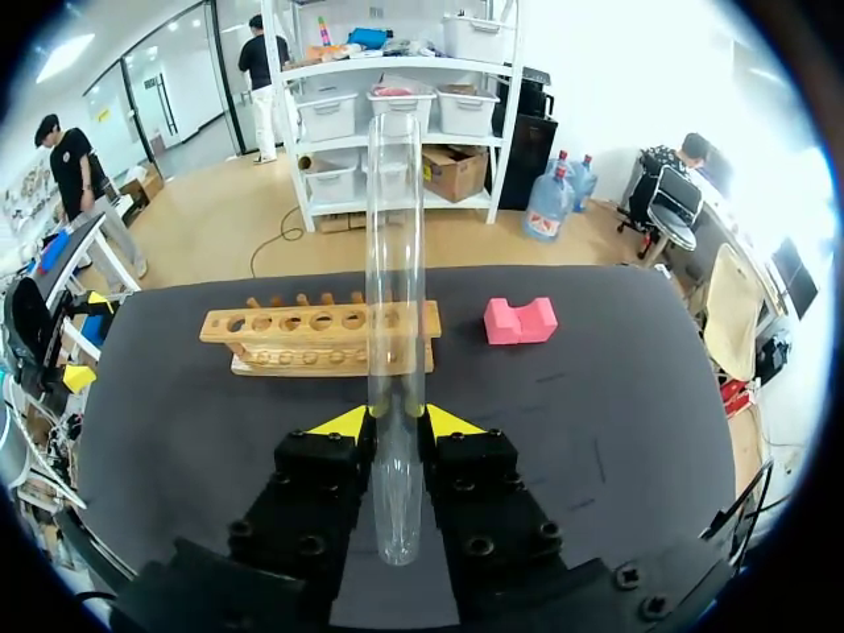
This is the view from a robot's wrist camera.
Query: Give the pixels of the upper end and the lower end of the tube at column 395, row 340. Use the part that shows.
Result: column 399, row 112 and column 395, row 565
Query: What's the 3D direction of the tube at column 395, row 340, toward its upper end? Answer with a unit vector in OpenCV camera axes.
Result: (0.00, -1.00, 0.05)
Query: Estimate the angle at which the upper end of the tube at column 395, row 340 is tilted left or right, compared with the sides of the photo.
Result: 0°
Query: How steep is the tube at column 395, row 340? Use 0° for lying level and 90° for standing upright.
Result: 32°
